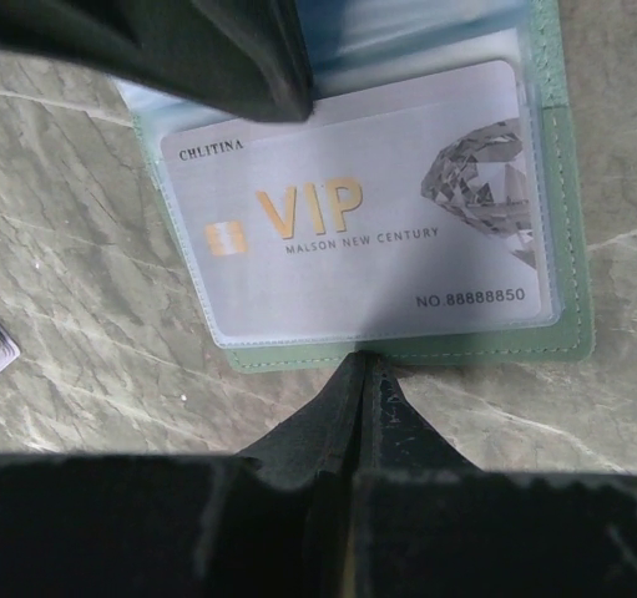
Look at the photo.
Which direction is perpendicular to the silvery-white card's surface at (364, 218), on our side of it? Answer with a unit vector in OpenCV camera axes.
[-0.33, 0.42, -0.85]

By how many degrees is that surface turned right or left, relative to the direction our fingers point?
Left by 13 degrees.

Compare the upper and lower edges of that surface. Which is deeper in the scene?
The lower edge.

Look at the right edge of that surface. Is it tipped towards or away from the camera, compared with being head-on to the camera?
Towards the camera.

